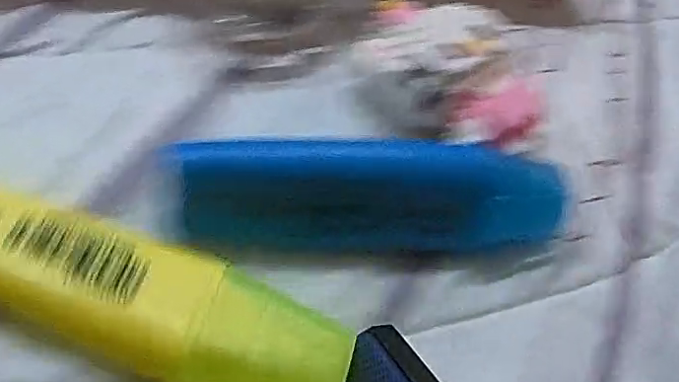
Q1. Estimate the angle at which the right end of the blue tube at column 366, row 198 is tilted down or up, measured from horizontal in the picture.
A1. 0 deg

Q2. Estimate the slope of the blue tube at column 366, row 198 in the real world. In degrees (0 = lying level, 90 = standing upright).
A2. 2 deg

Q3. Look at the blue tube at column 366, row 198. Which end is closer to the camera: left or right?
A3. left

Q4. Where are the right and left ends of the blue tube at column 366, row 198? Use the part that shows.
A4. column 568, row 198 and column 161, row 195

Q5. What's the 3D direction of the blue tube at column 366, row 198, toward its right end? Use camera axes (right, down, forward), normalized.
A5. [0.96, 0.02, 0.28]

